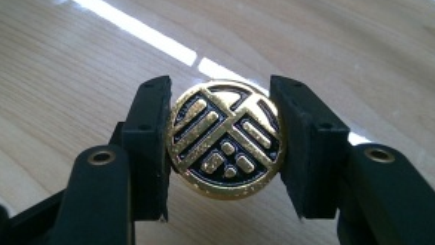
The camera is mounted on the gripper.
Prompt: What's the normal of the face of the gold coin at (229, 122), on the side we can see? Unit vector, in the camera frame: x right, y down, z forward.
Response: (-0.02, -0.29, -0.96)

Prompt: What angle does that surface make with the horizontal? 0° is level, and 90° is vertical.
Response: 7°

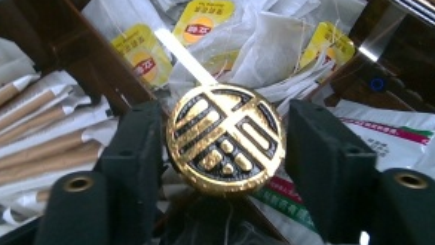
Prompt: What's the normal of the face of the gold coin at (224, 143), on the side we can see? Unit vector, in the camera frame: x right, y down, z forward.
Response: (0.06, -0.46, -0.89)

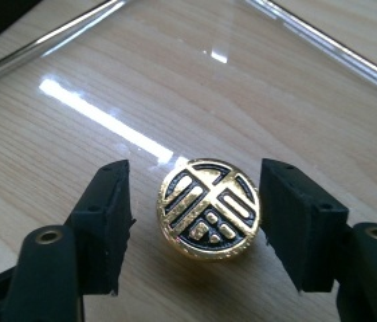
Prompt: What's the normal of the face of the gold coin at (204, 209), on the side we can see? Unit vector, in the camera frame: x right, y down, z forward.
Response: (0.06, -0.29, -0.95)

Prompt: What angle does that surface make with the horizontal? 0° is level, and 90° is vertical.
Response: 10°

